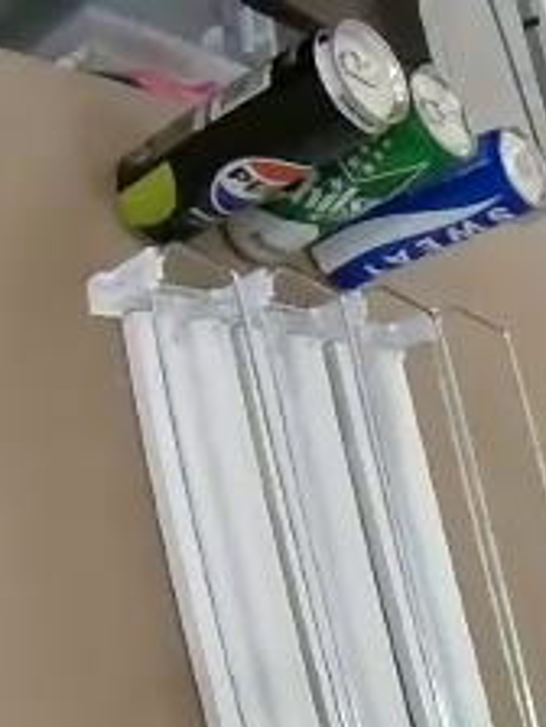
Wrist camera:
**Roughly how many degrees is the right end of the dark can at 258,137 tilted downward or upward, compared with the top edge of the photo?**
32 degrees up

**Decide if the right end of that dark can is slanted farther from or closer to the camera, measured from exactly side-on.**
closer

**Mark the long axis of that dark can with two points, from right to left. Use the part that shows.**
395,58 and 125,223

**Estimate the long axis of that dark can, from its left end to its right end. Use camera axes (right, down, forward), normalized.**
(0.74, -0.37, -0.56)

